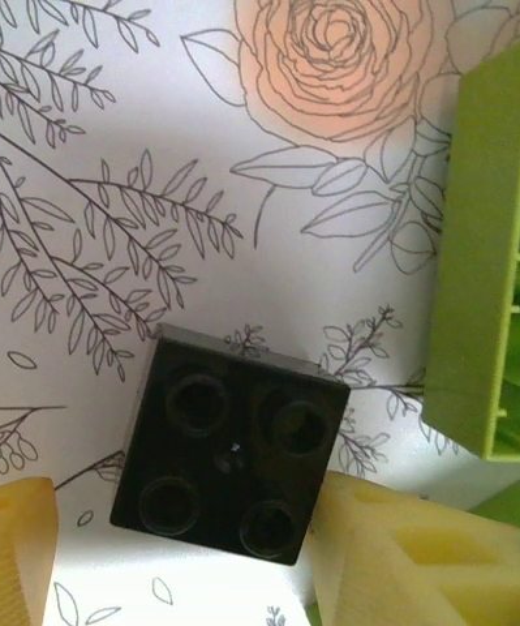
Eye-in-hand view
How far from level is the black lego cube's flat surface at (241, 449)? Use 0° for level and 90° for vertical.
1 deg
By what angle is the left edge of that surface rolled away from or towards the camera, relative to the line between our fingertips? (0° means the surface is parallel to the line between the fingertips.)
towards by 4 deg
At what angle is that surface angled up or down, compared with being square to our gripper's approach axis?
up by 20 deg
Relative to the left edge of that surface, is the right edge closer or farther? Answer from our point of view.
farther
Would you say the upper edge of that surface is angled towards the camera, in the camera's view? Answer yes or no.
yes
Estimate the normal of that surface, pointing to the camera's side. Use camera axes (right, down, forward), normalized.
x=0.23, y=0.09, z=-0.97
